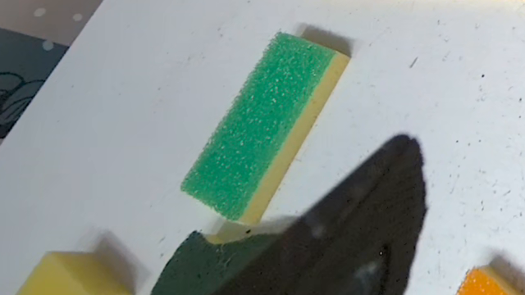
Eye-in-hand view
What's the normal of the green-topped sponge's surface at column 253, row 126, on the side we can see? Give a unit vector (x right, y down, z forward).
[-0.72, -0.23, -0.65]
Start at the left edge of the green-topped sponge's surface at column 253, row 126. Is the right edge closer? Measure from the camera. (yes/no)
Yes
